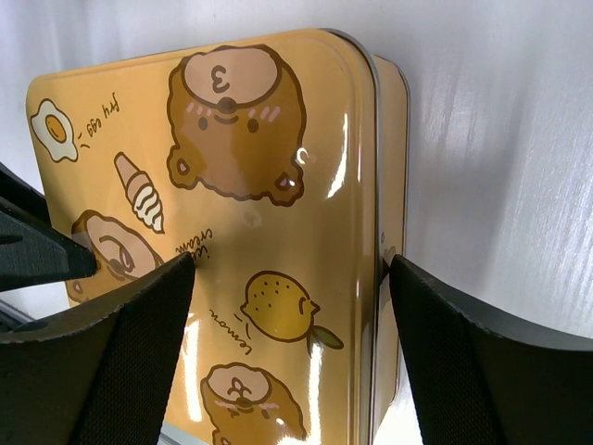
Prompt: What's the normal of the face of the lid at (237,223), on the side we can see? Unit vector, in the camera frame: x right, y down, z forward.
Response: (-0.48, 0.24, -0.84)

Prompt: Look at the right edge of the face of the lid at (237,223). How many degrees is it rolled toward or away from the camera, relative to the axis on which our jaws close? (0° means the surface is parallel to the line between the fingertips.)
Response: 28 deg toward

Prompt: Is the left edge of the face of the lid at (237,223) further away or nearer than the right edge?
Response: further away

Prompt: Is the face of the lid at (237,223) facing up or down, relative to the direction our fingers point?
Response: up

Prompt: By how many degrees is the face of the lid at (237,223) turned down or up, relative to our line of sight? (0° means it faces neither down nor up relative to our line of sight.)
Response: 18 deg down

